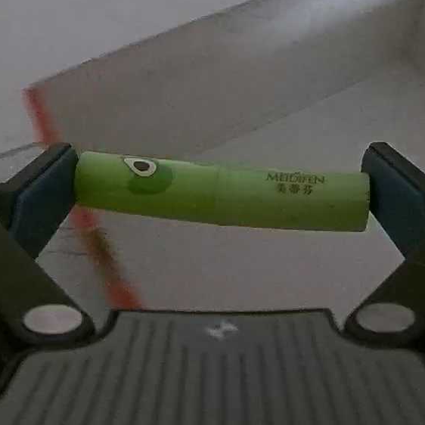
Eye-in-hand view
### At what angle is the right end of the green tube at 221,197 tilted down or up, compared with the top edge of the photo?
Down by 6°

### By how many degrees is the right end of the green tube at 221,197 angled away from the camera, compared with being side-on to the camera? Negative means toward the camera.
-2

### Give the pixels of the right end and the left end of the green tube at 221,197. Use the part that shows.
368,207 and 74,178

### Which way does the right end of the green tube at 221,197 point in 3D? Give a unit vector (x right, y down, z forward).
[0.99, 0.10, -0.04]

